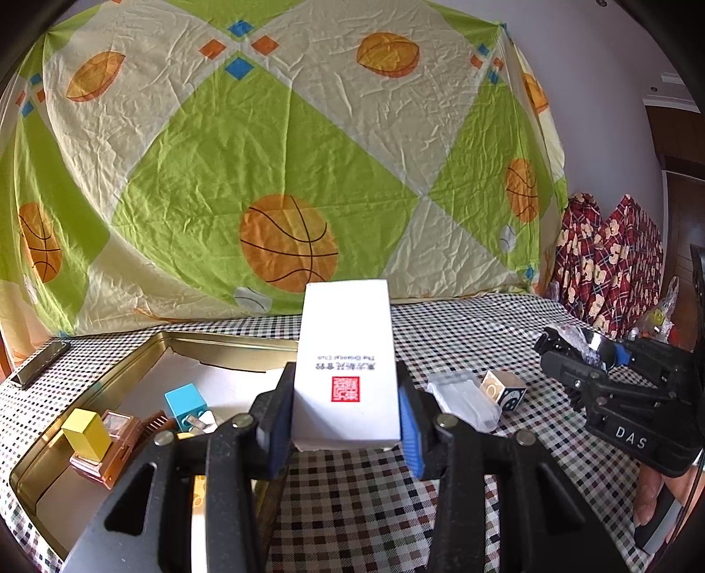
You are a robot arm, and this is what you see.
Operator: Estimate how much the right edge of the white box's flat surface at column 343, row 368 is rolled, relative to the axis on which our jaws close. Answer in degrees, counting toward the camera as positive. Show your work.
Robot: Normal (right, down, forward): [-0.02, -0.65, -0.76]
Line between the fingertips: [1.00, 0.01, 0.04]
Result: 3
